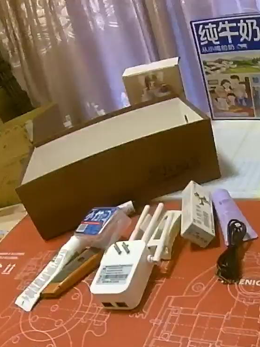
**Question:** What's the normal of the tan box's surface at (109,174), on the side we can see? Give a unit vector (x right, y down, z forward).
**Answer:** x=0.12, y=0.39, z=-0.91

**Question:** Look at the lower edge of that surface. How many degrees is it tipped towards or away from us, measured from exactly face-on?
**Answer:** 23° away.

